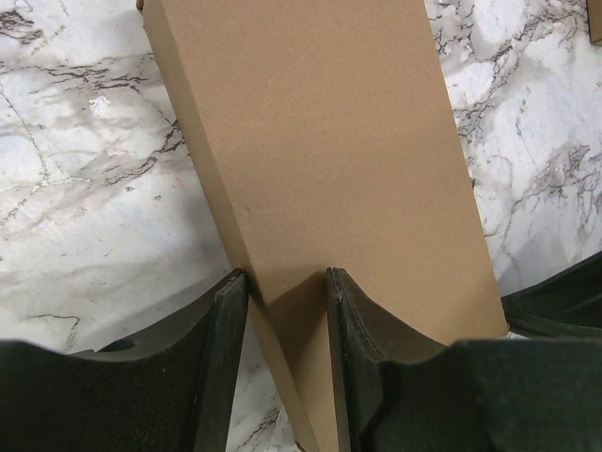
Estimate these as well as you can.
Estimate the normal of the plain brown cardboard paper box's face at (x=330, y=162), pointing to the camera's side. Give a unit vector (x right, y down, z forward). (0.48, -0.03, -0.88)
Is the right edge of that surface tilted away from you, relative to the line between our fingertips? yes
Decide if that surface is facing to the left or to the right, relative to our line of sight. to the right
